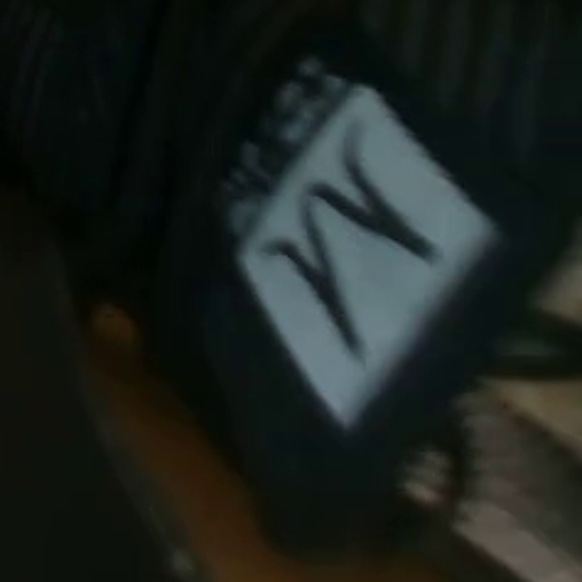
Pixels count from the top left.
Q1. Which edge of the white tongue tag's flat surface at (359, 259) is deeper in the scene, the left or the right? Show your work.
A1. Normal (right, down, forward): x=-0.69, y=-0.01, z=-0.72
Result: The left edge.

